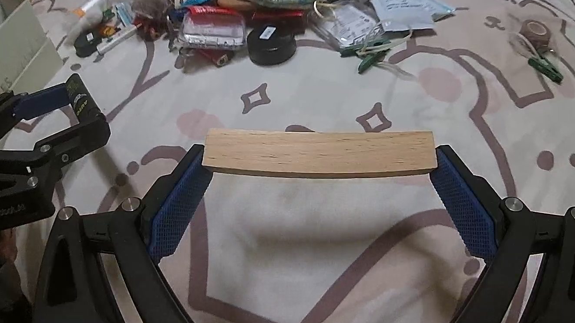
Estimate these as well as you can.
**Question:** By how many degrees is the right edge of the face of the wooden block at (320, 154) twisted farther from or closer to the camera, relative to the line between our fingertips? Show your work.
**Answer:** Normal (right, down, forward): [-0.06, -0.25, -0.97]
Line between the fingertips: [0.99, 0.02, -0.12]
Result: farther by 3 degrees

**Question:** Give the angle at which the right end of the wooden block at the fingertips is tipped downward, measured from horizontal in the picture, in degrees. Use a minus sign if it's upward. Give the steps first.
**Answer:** Ends: right (435, 151); left (203, 150)
Result: 0

